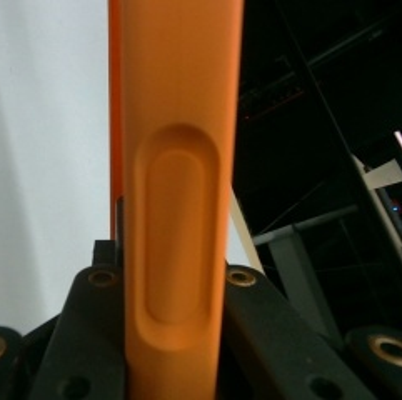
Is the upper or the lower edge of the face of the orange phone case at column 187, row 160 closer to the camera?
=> the upper edge
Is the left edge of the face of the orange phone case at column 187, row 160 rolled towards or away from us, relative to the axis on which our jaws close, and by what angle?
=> away from us by 3 degrees
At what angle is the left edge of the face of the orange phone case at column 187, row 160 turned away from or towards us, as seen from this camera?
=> towards us by 8 degrees
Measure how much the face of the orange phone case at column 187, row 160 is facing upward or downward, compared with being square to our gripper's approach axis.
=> downward by 1 degree
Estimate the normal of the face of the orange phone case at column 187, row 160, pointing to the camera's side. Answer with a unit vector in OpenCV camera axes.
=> x=0.16, y=0.32, z=-0.93
